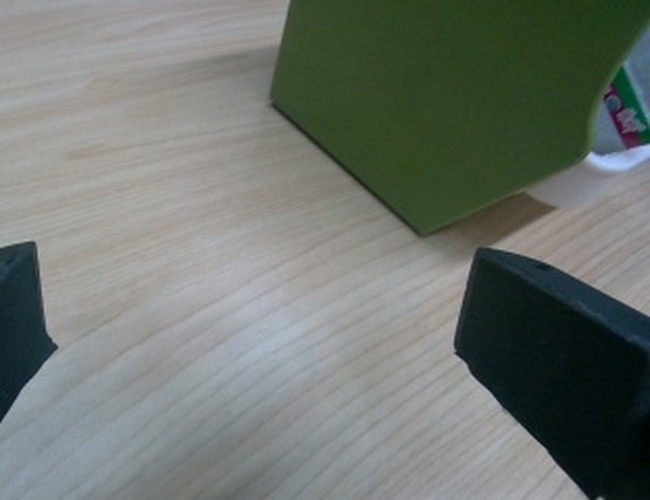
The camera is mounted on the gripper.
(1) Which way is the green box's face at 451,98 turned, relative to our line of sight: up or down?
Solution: Down.
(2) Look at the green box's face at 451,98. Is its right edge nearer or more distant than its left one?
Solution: Nearer.
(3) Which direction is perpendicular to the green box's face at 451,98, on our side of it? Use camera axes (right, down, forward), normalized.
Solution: [-0.69, 0.35, -0.64]
